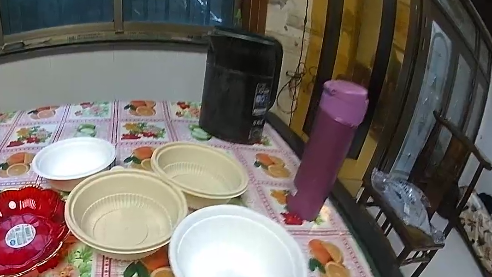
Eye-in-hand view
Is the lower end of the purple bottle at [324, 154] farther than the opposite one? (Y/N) Y
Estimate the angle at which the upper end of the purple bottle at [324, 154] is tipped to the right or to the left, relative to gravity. To the left by 3°.
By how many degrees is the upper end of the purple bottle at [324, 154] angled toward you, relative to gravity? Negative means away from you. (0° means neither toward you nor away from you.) -1
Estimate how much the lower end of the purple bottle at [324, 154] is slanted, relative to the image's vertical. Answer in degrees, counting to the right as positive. -18
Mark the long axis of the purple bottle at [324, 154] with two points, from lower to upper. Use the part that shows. [295, 229] and [343, 77]
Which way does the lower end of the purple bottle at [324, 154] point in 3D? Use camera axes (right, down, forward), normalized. (-0.19, 0.91, 0.37)
